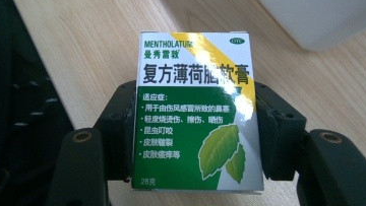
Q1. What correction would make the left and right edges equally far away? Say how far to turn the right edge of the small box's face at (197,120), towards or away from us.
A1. turn it towards us by 5 degrees

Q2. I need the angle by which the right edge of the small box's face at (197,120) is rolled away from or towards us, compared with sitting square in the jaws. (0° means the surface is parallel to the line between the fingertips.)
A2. towards us by 2 degrees

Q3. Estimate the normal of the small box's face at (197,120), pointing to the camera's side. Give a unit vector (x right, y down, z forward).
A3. x=0.03, y=-0.17, z=-0.98

